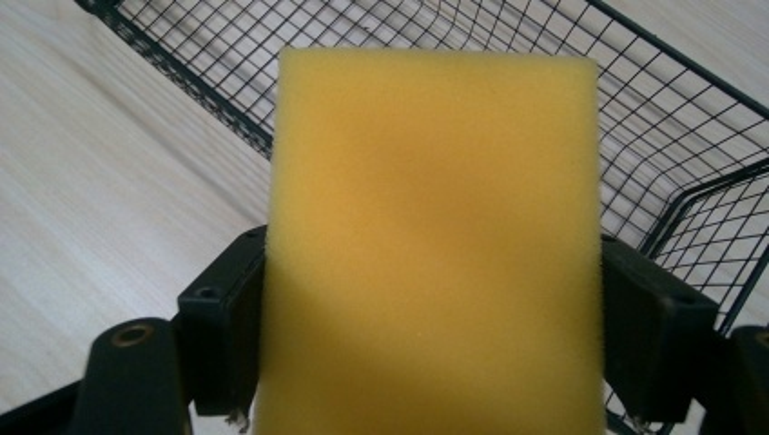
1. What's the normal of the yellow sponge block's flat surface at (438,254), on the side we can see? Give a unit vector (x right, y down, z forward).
(0.01, -0.05, -1.00)
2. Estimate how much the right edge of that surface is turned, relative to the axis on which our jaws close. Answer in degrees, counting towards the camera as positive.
0
